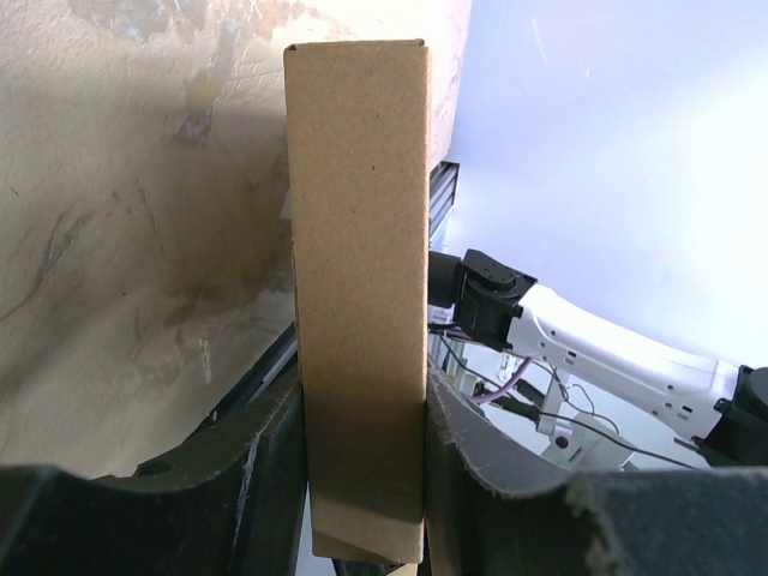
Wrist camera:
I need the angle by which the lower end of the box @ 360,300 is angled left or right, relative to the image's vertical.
right by 1 degree
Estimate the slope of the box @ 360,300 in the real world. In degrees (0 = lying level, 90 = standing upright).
10 degrees
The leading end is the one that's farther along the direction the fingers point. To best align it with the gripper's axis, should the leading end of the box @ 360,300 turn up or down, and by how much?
turn it down by 57 degrees
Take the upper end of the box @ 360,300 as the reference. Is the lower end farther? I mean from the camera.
yes
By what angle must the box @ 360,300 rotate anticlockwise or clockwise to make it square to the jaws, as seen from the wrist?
turn it clockwise by 1 degree
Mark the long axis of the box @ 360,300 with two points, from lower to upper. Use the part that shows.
366,565 and 354,41
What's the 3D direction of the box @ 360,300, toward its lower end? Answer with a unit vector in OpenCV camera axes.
(0.01, 0.96, 0.26)
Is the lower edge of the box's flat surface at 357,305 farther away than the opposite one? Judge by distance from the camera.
yes
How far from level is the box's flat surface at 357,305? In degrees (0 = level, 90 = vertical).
74 degrees
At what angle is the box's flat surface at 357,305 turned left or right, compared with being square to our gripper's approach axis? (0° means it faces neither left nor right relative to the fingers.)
left by 2 degrees
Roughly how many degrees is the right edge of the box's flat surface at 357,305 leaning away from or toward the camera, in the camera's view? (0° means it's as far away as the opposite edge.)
toward the camera by 5 degrees
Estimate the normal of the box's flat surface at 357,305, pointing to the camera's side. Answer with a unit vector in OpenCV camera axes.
(-0.03, 0.27, -0.96)
